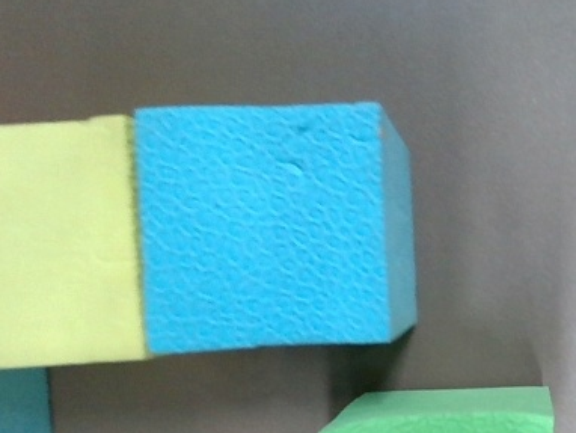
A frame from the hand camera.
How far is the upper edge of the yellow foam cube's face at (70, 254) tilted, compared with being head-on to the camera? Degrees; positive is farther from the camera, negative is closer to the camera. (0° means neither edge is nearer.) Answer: 3
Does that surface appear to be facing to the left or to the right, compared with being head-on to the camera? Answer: left
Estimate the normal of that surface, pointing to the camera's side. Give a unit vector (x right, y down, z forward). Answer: (-0.31, -0.11, -0.95)
